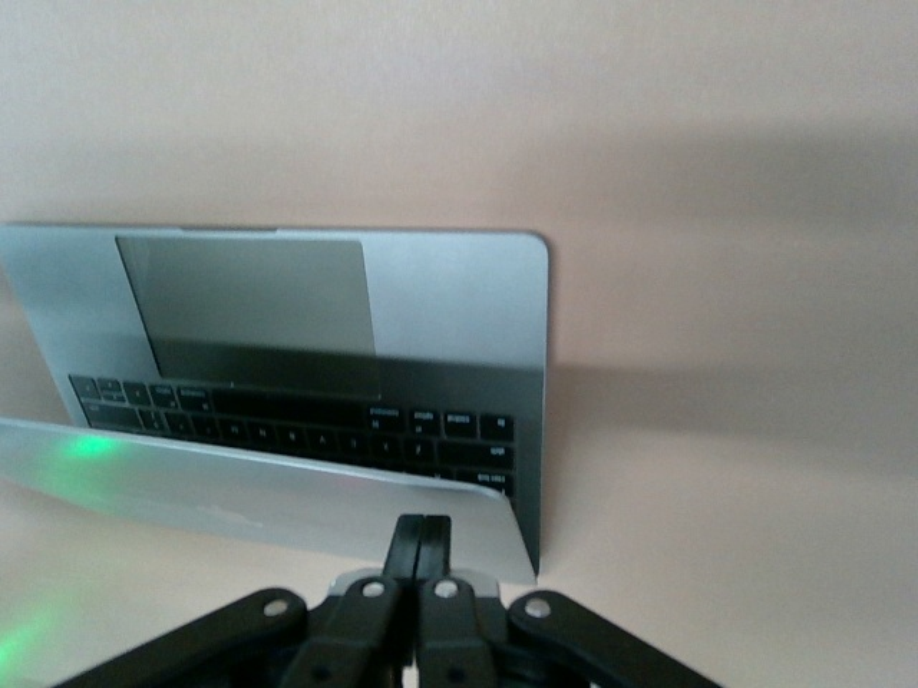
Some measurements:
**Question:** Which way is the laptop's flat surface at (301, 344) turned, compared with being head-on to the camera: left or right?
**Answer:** Left

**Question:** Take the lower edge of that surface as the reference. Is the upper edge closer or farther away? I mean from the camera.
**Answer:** Closer

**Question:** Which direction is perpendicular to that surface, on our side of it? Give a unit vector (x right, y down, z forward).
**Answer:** [-0.23, 0.43, -0.87]

